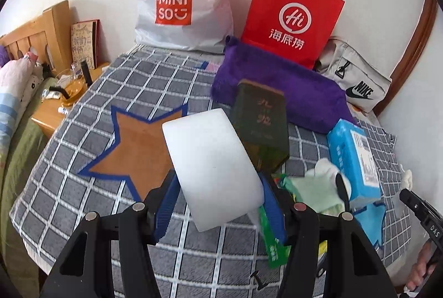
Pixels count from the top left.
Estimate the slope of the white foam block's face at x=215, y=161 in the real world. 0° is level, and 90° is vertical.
10 deg
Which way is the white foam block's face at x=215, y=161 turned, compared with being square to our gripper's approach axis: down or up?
Up
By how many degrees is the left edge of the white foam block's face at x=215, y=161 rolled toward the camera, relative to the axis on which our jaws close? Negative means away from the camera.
5
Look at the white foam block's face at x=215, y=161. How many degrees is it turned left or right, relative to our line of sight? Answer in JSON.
{"direction": "right", "degrees": 5}
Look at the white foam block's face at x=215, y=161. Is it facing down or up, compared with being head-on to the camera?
Up
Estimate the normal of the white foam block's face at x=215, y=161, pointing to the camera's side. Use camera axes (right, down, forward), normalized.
(0.11, -0.39, -0.91)
